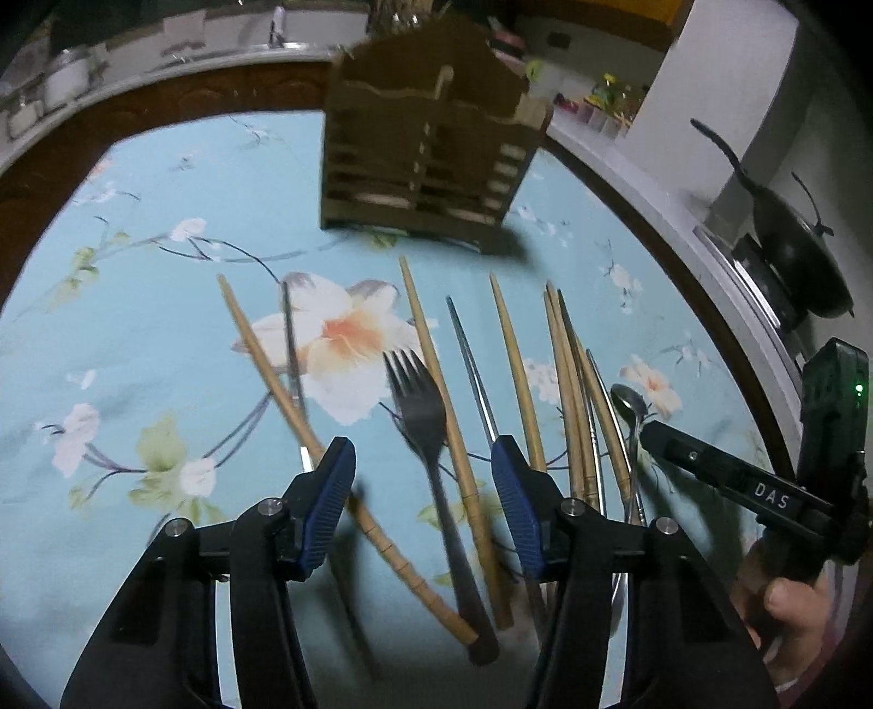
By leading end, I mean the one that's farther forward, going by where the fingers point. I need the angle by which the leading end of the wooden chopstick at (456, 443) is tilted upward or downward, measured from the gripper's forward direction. Upward by 43°.
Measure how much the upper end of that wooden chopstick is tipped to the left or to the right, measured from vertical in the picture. To the left by 16°.
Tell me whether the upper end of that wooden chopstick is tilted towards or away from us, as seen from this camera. Away from us.
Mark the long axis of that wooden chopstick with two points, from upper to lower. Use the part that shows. (401, 256) and (507, 628)
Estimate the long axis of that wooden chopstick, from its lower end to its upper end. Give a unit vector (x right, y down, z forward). (-0.25, -0.83, 0.51)
